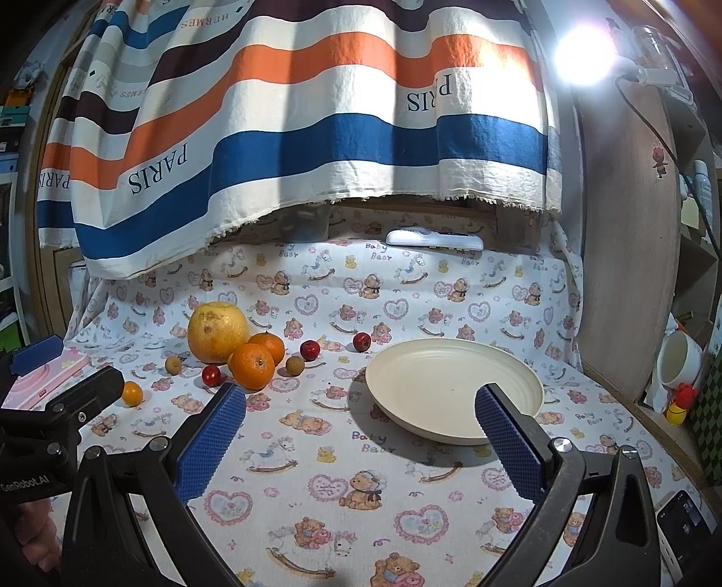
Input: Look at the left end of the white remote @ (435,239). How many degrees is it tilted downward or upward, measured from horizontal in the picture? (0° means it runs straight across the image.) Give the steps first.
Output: Ends: left (386,235); right (483,244)
Result: Upward by 5 degrees
